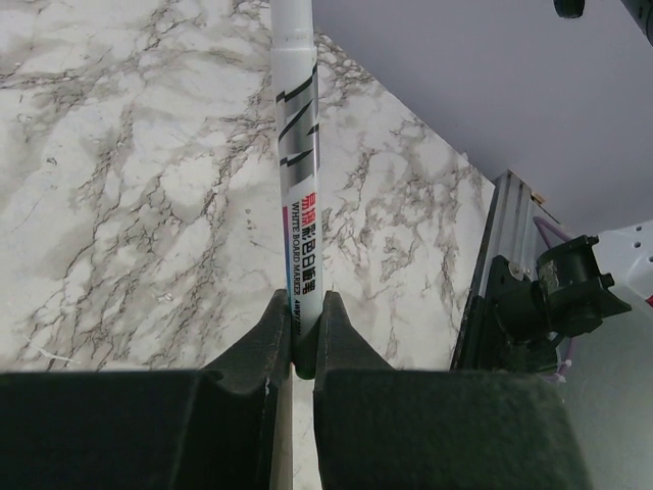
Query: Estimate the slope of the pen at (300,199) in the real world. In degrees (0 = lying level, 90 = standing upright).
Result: 49°
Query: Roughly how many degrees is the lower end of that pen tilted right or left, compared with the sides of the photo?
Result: 3° right
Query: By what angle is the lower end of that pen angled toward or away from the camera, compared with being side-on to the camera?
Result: 27° away
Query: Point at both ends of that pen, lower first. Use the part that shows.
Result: (309,378) and (290,0)
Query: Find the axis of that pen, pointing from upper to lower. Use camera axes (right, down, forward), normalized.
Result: (0.02, 0.88, 0.48)
